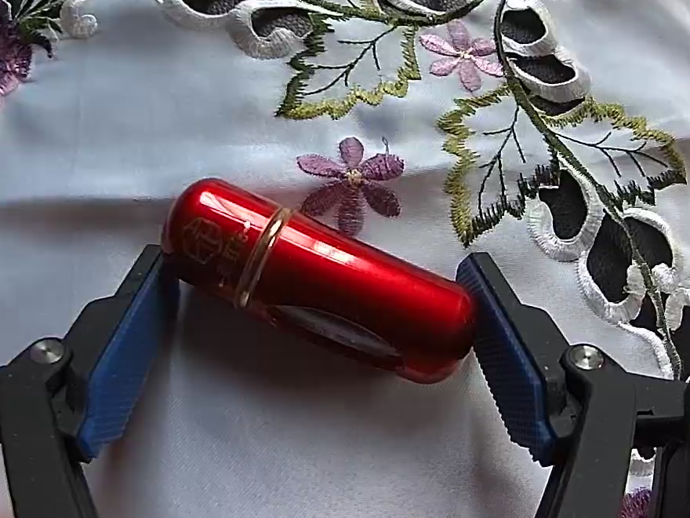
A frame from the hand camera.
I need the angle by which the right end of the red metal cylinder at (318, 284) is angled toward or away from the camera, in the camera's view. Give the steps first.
Ends: right (470, 346); left (169, 212)
Axis, left to right (right, down, forward): x=0.91, y=0.41, z=0.07
Result: away by 3°
